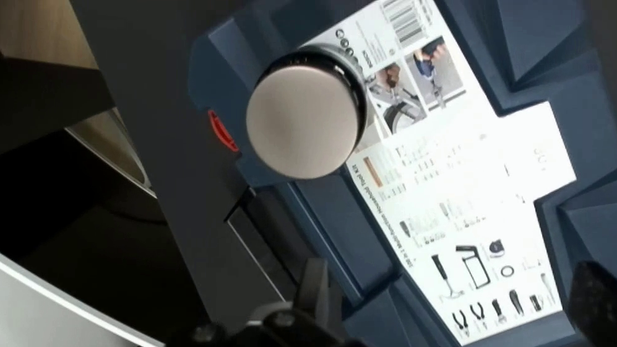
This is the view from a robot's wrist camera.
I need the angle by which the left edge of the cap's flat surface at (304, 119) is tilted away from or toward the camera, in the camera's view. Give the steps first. Normal (right, down, forward): x=-0.11, y=0.33, z=-0.94
Result: 7° away
